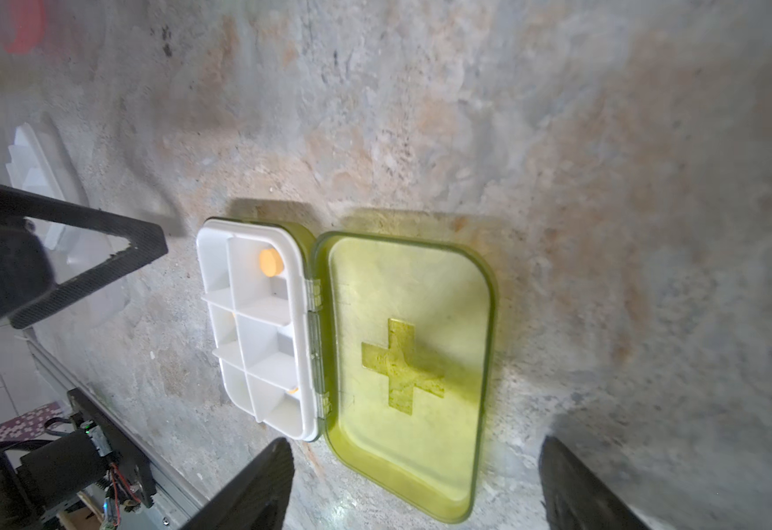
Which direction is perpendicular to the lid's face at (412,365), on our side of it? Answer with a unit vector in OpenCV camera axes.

x=-0.54, y=0.23, z=-0.81

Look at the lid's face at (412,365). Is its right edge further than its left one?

Nope

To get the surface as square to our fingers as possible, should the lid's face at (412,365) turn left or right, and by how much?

Turn it 28° right

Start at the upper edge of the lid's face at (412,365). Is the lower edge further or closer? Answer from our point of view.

Further

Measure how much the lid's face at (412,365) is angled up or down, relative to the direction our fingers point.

9° up

